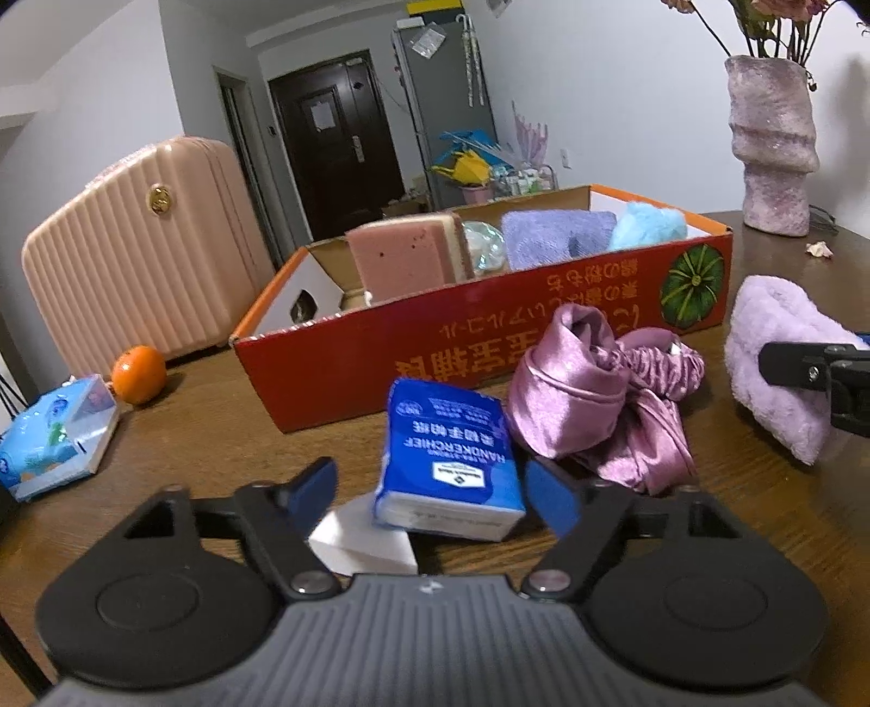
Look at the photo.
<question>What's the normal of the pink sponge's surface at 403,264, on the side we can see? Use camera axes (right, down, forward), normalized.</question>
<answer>(-0.55, 0.44, -0.71)</answer>
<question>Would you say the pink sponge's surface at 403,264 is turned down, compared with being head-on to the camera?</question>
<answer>yes</answer>
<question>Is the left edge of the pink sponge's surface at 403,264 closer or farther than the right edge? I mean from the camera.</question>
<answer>farther</answer>
